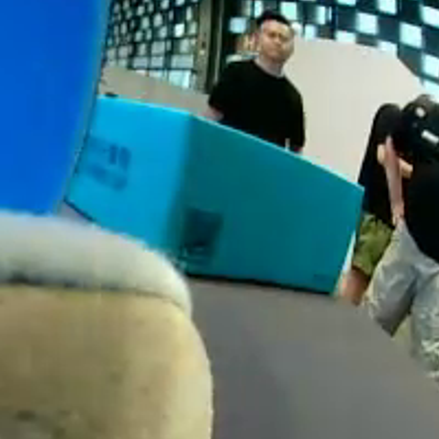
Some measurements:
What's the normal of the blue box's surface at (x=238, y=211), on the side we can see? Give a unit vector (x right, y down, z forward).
(0.62, 0.32, -0.72)

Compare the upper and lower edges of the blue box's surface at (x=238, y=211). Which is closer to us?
Upper

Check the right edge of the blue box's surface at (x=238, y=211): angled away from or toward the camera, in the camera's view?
Away

